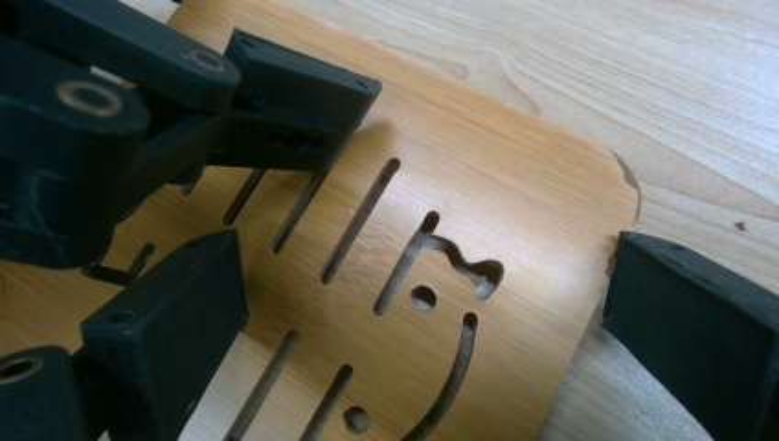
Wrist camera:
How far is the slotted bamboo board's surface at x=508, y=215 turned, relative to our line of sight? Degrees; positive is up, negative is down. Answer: 16
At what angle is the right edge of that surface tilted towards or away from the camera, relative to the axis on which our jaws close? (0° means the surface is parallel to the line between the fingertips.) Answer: 6 deg towards.
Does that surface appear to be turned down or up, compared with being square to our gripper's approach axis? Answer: Up.
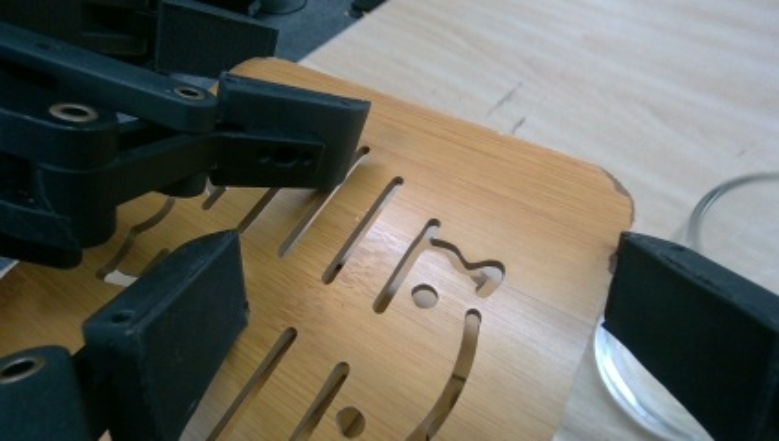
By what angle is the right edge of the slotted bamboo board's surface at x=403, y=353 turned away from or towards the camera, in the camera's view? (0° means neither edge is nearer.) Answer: 6 deg towards.
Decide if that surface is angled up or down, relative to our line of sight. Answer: Up.
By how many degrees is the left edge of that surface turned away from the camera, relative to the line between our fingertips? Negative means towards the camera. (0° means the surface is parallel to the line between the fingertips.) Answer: 8
